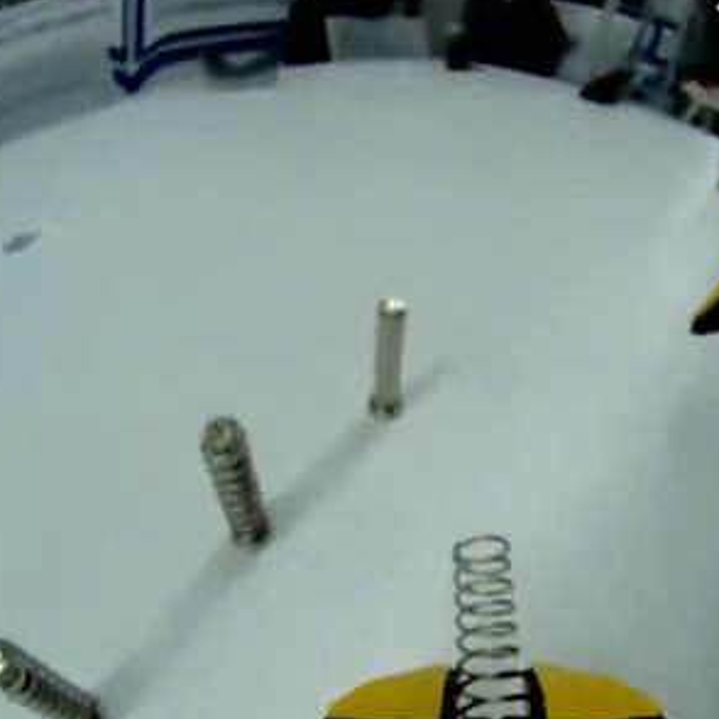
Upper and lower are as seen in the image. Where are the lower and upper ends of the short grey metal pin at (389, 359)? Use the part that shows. (385, 419) and (393, 299)
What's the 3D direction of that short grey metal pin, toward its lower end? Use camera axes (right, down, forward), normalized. (0.00, 0.76, 0.65)
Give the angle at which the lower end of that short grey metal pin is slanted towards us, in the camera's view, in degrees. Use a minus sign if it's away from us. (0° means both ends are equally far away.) -41
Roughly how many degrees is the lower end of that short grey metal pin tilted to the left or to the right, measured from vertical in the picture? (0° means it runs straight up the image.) to the left by 4 degrees
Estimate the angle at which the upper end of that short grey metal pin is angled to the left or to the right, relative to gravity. to the left by 1 degree
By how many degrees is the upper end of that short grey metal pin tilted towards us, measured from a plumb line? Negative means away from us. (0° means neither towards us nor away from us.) 1
